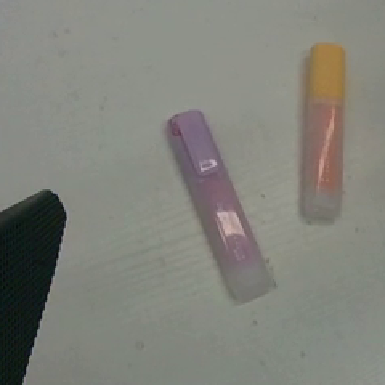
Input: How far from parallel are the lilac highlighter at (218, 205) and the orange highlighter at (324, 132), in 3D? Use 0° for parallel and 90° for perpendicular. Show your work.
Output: Ends: upper (180, 114); lower (257, 297)
Axis, lower to upper (right, down, forward): [-0.38, -0.91, 0.16]
Other ends: upper (328, 44); lower (319, 219)
Other axis, lower to upper: [0.11, -0.97, 0.22]
Result: 29°
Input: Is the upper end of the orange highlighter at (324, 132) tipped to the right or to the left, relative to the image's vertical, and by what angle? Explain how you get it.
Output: Ends: upper (328, 44); lower (319, 219)
Result: 3° right
